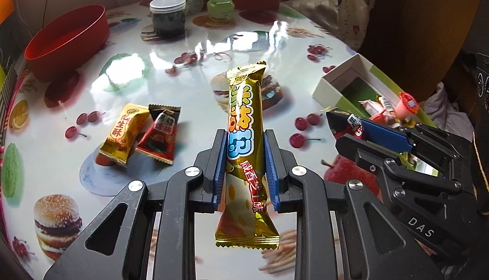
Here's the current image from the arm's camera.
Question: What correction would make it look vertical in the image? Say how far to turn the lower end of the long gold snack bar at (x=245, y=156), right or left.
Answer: turn it 1 degree right

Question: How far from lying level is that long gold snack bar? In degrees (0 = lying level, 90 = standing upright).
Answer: 8 degrees

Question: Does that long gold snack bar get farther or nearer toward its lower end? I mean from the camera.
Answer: nearer

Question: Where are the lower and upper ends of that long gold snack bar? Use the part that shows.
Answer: (x=244, y=249) and (x=246, y=61)

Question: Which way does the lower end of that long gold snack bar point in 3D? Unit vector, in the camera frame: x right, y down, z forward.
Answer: [-0.01, 0.94, -0.35]

